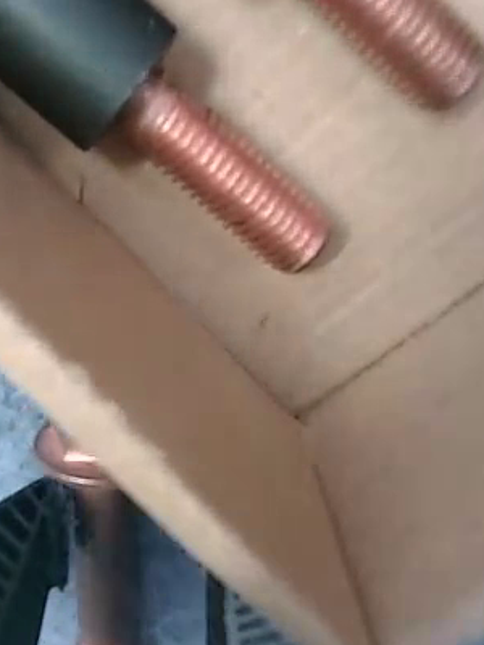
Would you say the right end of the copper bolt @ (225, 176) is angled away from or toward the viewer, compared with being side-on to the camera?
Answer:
away
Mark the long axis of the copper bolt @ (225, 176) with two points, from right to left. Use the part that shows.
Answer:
(317, 255) and (132, 95)
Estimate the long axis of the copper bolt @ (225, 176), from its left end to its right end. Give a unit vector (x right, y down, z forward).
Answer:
(0.72, 0.59, 0.36)
